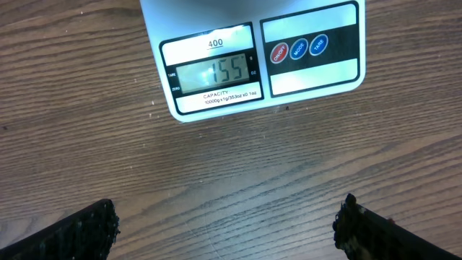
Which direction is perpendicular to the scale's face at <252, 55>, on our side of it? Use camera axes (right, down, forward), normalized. [0.00, 0.31, -0.95]
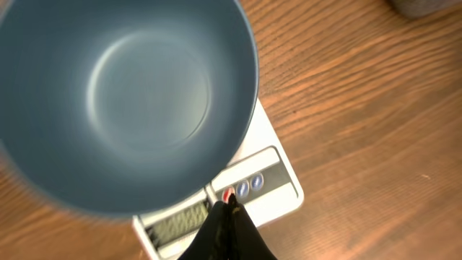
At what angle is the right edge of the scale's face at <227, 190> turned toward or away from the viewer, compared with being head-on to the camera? 1° toward
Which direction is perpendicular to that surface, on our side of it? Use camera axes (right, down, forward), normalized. [-0.01, 0.04, -1.00]
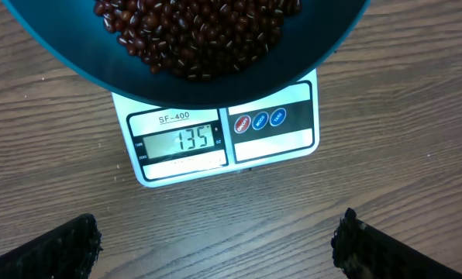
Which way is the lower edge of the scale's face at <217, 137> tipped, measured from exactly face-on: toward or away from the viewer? Away
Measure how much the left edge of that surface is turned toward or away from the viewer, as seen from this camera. 6° toward
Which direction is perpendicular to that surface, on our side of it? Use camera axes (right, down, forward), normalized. [0.16, 0.29, -0.94]
